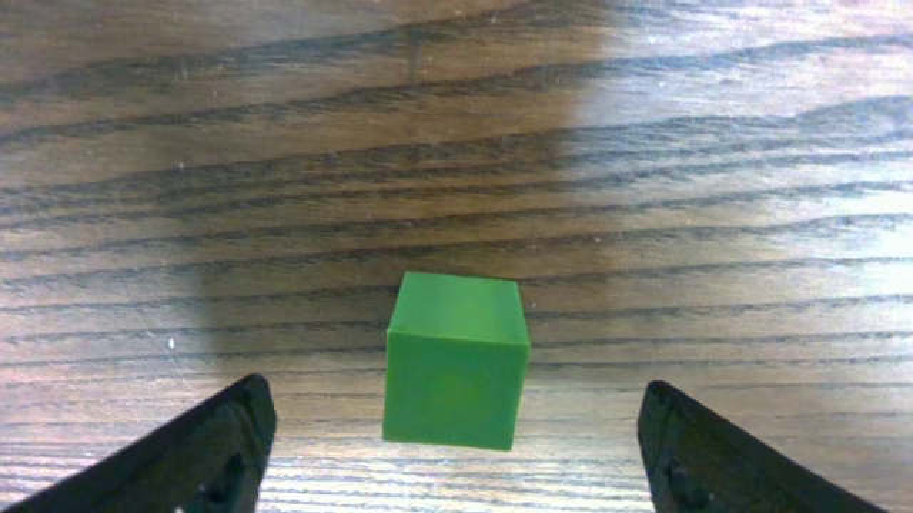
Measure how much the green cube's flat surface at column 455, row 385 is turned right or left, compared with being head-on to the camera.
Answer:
1 degree left
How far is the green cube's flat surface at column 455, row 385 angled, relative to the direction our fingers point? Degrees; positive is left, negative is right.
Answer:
-3
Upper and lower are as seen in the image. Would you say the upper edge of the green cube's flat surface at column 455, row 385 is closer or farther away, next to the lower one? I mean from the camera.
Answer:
closer
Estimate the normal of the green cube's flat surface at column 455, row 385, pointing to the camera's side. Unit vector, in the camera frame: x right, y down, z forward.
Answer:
(-0.02, 0.32, -0.95)
